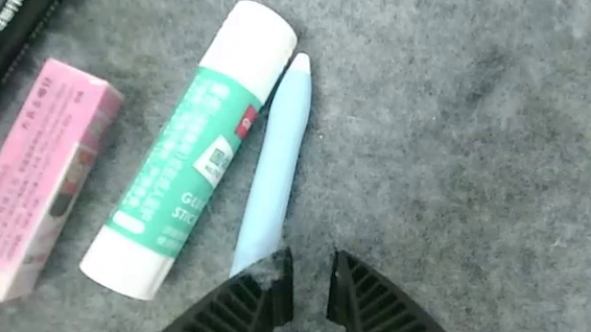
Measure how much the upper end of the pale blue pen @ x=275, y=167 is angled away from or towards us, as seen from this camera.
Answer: Away by 7 degrees
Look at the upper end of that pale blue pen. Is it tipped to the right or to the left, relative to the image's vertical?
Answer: Right
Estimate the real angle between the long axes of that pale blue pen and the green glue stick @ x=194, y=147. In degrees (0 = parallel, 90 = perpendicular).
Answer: 14 degrees
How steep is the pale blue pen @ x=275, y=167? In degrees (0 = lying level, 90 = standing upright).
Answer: 1 degree
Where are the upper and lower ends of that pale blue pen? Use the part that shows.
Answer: x=304, y=53 and x=247, y=279
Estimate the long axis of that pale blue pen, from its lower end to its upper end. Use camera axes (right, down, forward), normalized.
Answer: (0.24, -0.96, 0.13)
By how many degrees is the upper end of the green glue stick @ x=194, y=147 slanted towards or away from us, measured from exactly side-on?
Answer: Away by 6 degrees
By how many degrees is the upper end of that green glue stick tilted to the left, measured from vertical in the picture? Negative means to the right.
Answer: -30
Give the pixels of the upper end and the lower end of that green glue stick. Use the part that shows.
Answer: x=272, y=10 and x=112, y=289
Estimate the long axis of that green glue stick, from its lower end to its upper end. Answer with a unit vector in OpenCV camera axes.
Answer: (0.46, -0.87, 0.16)
